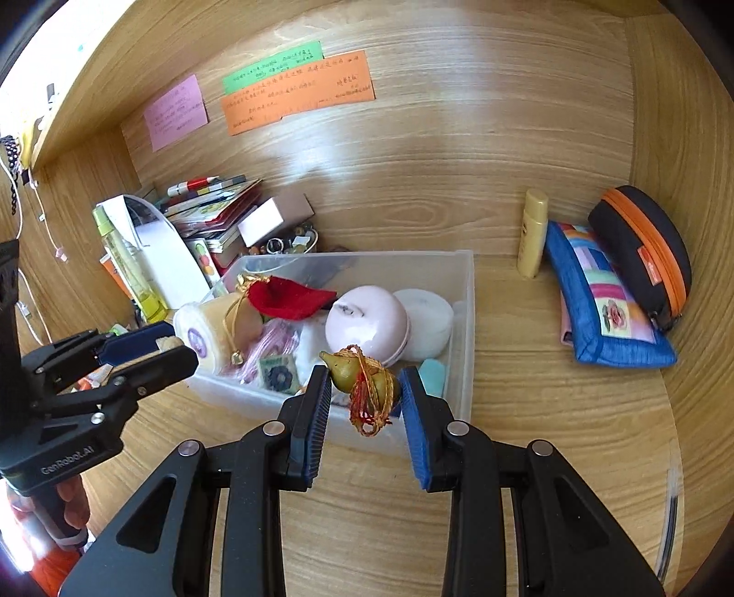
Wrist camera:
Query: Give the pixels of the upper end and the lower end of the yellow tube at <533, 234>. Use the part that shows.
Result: <537, 189> and <526, 278>
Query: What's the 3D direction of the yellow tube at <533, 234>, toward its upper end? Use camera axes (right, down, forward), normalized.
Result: (-0.18, -0.76, -0.63)
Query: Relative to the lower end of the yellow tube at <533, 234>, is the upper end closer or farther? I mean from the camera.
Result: Closer
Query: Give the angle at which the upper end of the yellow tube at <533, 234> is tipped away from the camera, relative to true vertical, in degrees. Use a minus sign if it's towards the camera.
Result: 0
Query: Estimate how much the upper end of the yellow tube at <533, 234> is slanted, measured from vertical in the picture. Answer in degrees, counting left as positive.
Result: -7
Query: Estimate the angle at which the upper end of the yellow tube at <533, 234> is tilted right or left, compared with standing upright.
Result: 1° left
